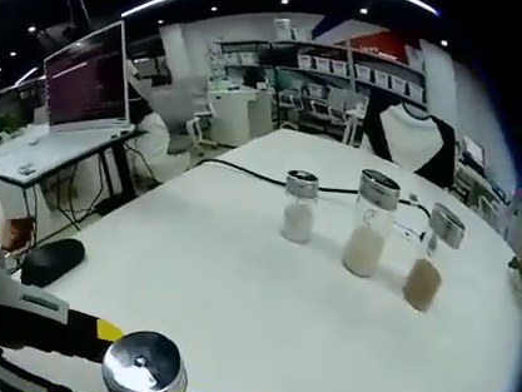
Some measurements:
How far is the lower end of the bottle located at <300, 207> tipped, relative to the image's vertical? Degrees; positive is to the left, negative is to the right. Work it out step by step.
Ends: lower <295, 242>; upper <302, 171>
Result: 6
